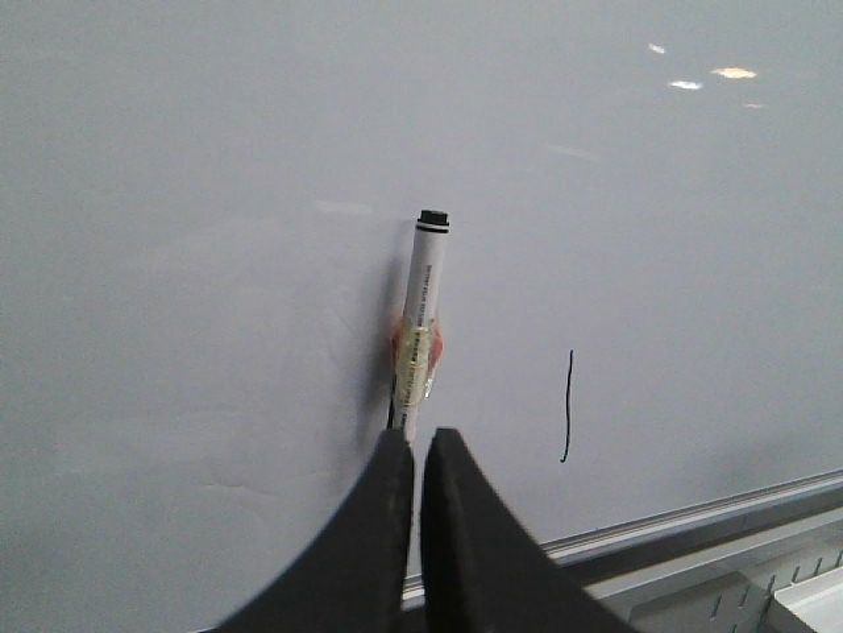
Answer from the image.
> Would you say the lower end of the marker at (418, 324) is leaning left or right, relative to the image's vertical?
Left
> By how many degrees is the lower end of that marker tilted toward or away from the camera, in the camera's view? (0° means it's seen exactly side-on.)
Away by 14°
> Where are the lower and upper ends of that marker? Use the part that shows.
(402, 440) and (434, 210)
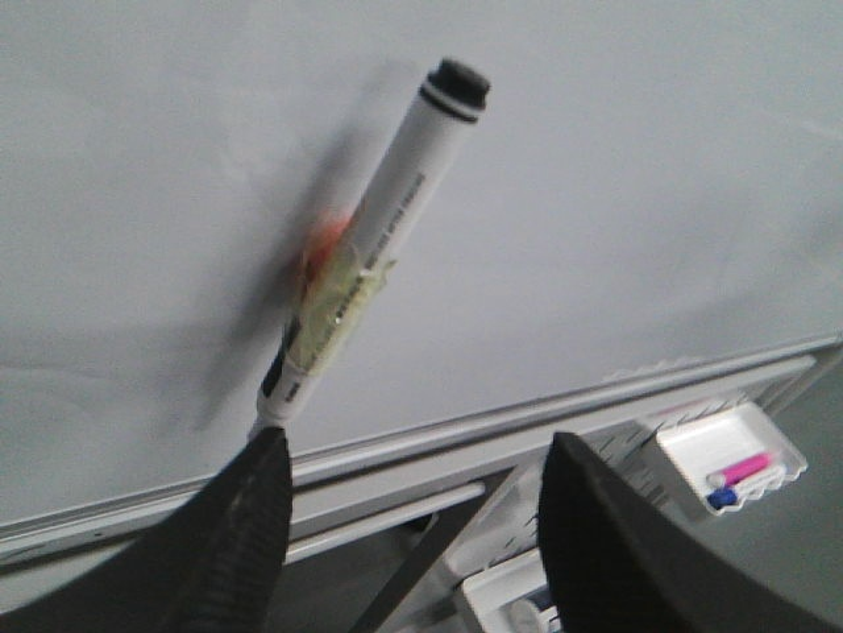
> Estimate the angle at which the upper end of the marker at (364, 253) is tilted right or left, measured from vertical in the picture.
Right by 29°
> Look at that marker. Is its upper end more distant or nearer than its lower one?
Nearer
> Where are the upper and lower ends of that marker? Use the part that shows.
(469, 67) and (260, 436)
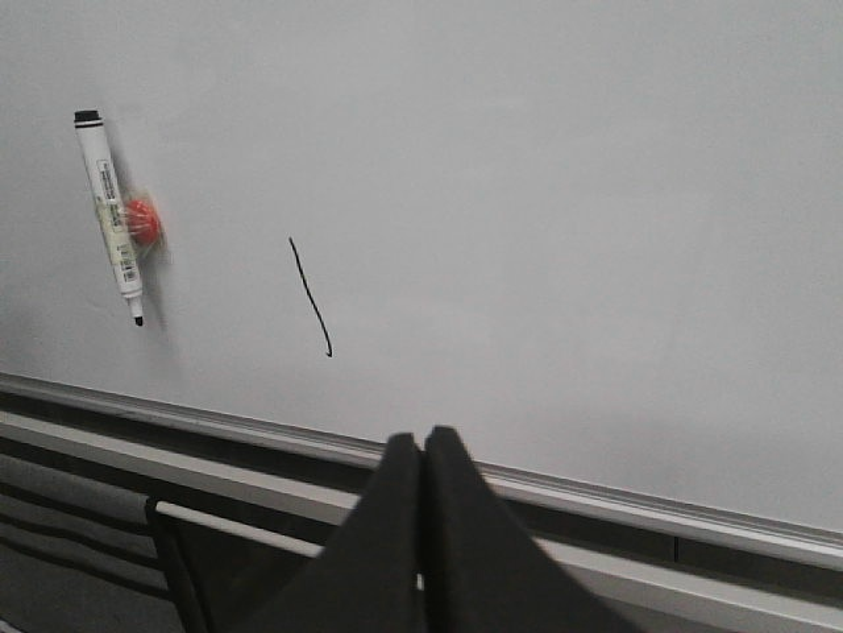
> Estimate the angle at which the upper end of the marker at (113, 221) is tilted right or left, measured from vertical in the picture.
Left by 14°
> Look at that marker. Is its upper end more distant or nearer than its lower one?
Nearer
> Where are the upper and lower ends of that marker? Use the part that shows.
(85, 110) and (140, 325)
